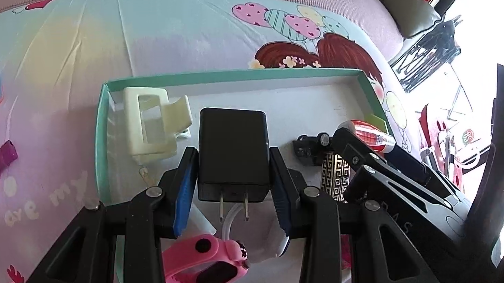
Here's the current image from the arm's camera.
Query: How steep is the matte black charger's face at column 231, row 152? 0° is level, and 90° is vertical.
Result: 11°
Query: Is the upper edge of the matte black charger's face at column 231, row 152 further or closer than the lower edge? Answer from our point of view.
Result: further
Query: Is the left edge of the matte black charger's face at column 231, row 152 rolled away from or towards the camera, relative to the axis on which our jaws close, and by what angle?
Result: 5° towards
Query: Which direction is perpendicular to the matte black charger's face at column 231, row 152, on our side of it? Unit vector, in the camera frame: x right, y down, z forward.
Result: (0.20, -0.45, -0.87)
